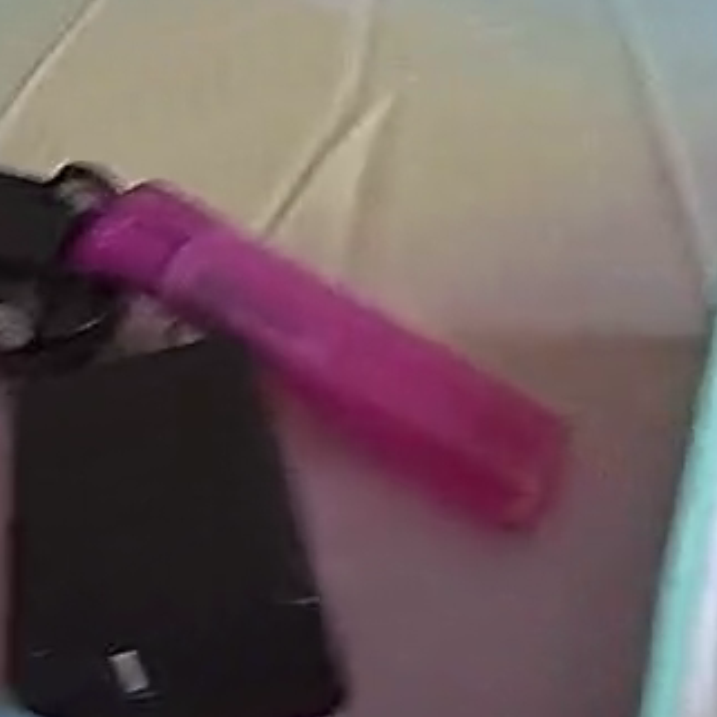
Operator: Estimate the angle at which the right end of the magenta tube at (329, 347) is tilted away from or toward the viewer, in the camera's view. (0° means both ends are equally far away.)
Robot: 8 deg toward the viewer
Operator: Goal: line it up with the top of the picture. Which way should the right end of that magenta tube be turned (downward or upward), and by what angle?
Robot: turn it 34 deg upward
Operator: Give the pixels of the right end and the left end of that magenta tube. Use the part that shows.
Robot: (553, 505) and (100, 194)
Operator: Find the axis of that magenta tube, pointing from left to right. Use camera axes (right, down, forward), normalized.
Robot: x=0.82, y=0.56, z=-0.12
